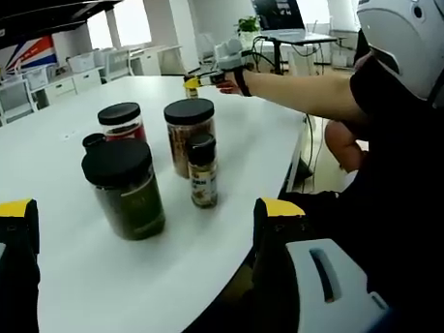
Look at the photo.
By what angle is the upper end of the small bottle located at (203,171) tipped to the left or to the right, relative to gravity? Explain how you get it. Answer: Ends: upper (201,133); lower (203,208)
Axis, lower to upper (right, down, forward): x=-0.01, y=-0.83, z=-0.56
Up: x=-0.03, y=-0.78, z=-0.62
Result: Right by 2°
